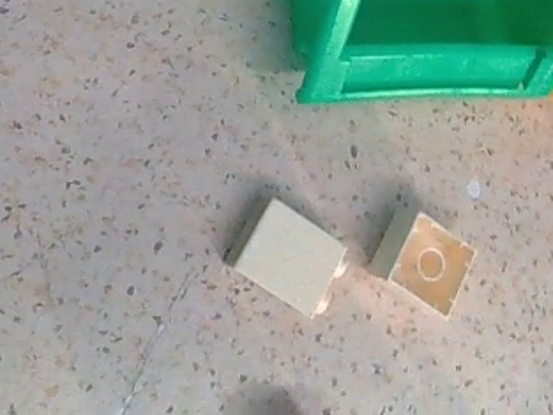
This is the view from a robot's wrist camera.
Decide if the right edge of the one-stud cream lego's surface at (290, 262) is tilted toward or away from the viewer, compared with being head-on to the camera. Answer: away from the viewer
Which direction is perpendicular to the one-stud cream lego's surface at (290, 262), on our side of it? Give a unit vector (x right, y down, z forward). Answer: x=0.31, y=0.05, z=-0.95
